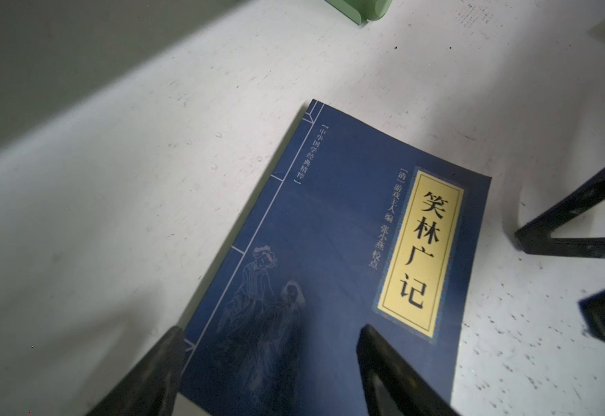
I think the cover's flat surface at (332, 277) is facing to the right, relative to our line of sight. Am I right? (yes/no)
Yes

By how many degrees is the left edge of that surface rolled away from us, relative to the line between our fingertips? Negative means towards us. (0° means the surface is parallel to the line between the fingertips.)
-4

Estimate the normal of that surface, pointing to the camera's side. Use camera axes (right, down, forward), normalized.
(0.19, -0.33, -0.92)

